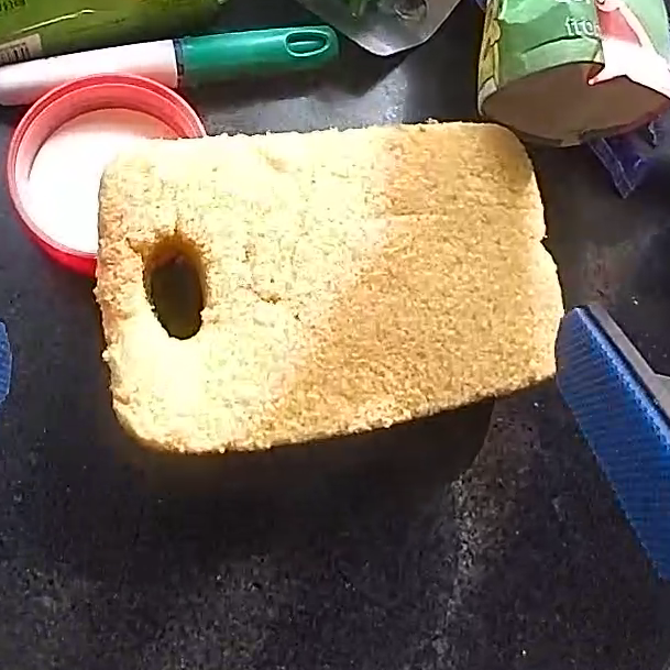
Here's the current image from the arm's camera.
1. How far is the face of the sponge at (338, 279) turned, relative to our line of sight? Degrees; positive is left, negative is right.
-22
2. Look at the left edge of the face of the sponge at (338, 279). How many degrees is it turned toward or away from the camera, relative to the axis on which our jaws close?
toward by 15°
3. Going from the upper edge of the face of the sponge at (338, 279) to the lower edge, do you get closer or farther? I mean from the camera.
closer
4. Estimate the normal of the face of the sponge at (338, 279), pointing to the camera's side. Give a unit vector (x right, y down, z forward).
[0.36, -0.12, -0.93]
